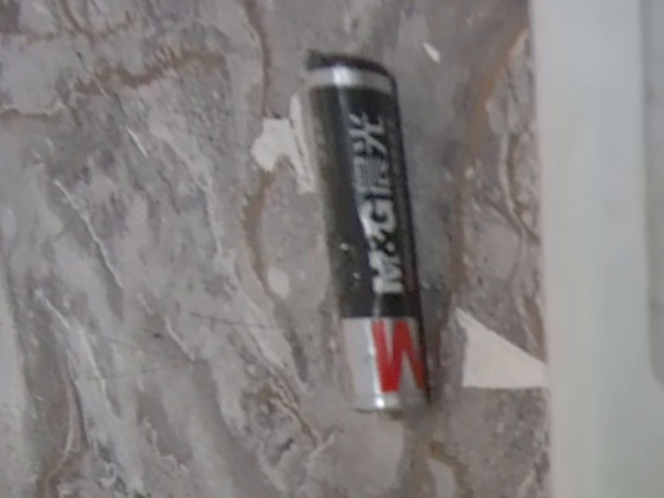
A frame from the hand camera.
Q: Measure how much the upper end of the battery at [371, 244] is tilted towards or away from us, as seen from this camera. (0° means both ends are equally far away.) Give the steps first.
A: Ends: upper [351, 56]; lower [389, 412]
Axis, lower to upper (right, down, forward): x=-0.04, y=-0.99, z=0.09
Result: 6° away
